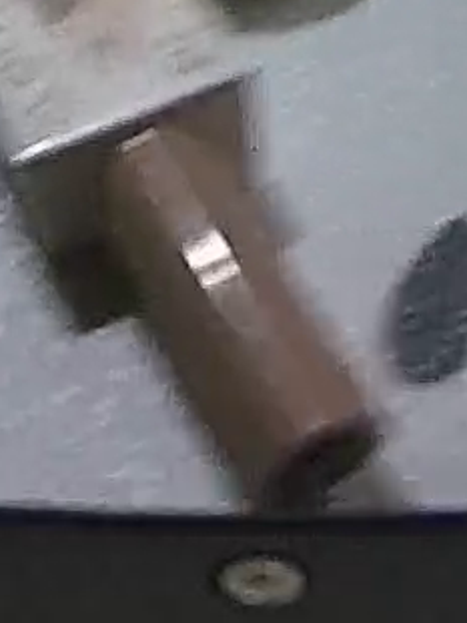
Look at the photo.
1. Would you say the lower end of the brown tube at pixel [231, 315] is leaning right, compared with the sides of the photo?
Yep.
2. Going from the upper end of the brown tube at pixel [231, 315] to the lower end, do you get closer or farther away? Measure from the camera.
Closer.
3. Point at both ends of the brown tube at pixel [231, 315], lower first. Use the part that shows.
[327, 492] and [138, 135]
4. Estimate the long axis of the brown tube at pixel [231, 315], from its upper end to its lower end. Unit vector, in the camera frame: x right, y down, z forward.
[0.39, 0.76, -0.52]
